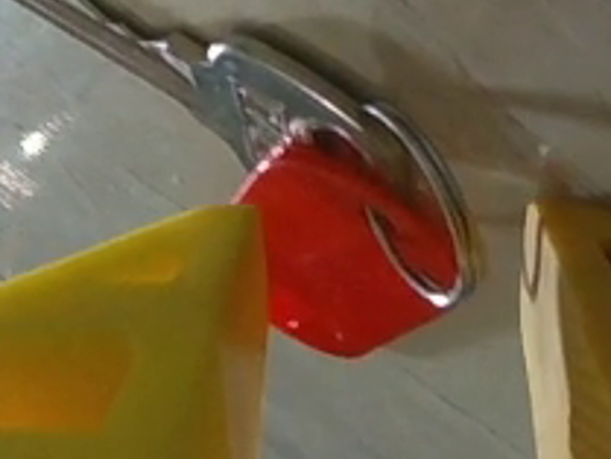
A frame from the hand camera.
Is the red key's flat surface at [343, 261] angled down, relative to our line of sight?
Yes.
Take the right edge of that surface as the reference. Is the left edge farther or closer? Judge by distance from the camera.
Farther.
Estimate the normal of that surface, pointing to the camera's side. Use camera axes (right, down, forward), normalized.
x=-0.44, y=0.75, z=-0.49
